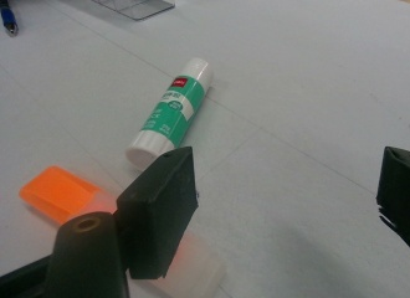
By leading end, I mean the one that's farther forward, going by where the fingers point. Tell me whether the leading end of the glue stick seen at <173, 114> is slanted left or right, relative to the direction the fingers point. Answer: right
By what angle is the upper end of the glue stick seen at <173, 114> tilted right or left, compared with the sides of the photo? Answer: right by 34 degrees
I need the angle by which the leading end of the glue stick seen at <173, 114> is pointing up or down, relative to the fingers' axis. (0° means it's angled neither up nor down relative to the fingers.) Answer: up by 30 degrees
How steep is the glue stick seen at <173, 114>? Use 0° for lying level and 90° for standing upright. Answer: 1 degree
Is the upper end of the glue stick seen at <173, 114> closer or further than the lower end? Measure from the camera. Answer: further
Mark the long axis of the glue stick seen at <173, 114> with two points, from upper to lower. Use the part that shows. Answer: <207, 63> and <137, 168>
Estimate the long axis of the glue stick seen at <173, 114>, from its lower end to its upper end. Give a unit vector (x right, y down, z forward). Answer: x=0.34, y=-0.72, z=0.60
